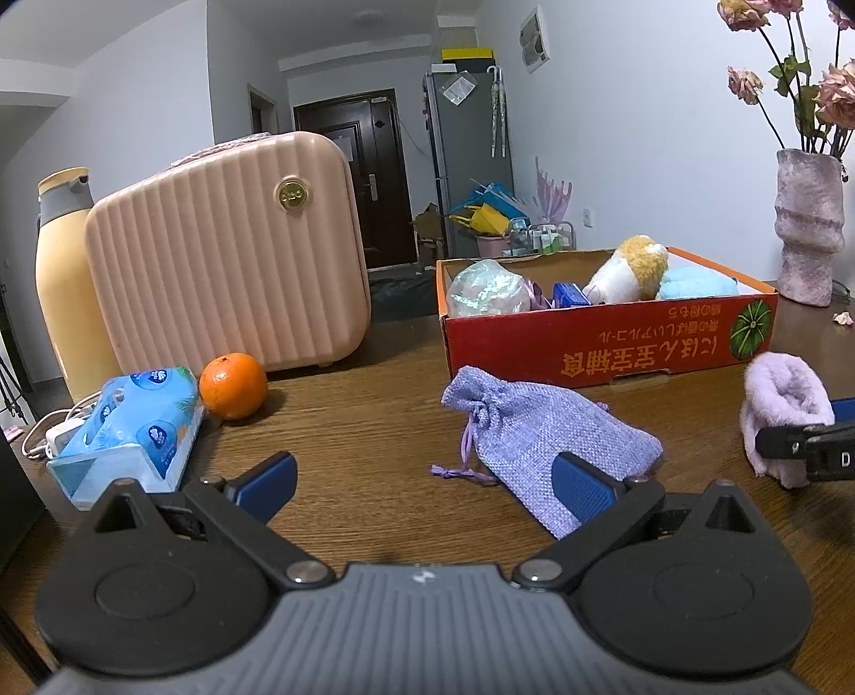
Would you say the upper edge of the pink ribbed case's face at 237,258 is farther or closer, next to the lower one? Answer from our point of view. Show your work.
Normal (right, down, forward): [0.11, 0.37, -0.92]
Result: Closer.
